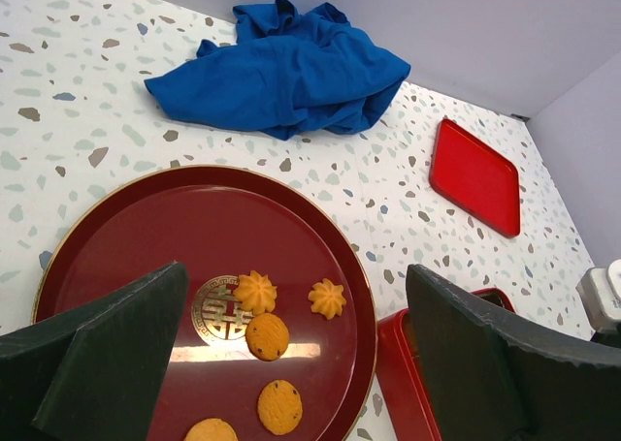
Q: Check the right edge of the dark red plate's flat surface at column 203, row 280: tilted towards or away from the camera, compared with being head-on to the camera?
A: away
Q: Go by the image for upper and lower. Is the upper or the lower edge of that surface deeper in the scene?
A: upper
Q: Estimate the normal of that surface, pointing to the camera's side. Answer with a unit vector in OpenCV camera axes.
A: x=0.43, y=-0.46, z=-0.78
